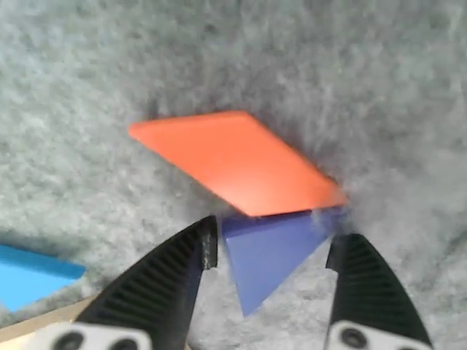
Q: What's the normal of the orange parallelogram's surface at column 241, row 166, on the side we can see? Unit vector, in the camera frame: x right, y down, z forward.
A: [0.00, 0.55, -0.84]
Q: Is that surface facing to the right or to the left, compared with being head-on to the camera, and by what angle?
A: 1° right
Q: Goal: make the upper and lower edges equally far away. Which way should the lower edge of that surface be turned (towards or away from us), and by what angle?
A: turn it 32° towards us
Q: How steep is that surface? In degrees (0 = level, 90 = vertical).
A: 6°
